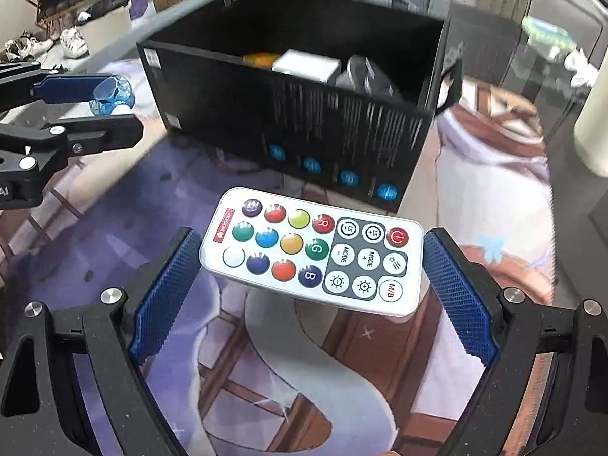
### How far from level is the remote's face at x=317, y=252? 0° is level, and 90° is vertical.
4°

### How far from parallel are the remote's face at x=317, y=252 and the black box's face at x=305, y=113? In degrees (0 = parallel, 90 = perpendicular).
86°

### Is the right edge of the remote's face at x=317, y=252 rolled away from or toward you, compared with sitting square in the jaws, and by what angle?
0°

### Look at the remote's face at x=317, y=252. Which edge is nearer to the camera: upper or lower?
lower

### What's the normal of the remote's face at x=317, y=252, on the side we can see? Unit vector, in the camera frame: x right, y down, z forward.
x=-0.03, y=-0.43, z=-0.90

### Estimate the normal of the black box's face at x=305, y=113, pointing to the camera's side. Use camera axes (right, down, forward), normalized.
x=-0.43, y=0.79, z=-0.45

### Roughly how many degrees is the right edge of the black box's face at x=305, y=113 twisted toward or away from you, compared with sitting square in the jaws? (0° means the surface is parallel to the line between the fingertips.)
toward by 24°

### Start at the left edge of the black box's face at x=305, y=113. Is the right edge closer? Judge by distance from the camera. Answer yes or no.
yes

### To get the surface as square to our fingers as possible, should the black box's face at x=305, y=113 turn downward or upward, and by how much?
turn it up by 31°

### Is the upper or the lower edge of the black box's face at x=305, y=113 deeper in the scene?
lower

